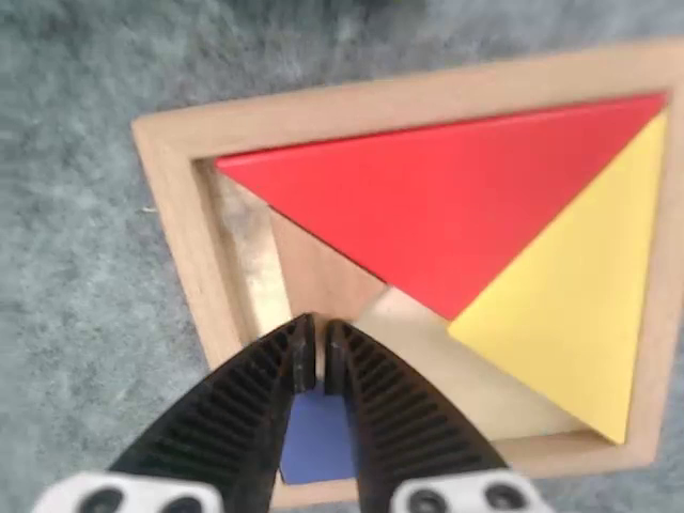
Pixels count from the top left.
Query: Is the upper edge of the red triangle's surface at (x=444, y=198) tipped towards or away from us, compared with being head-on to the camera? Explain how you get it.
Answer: Normal (right, down, forward): x=0.02, y=0.44, z=-0.90
Result: Towards
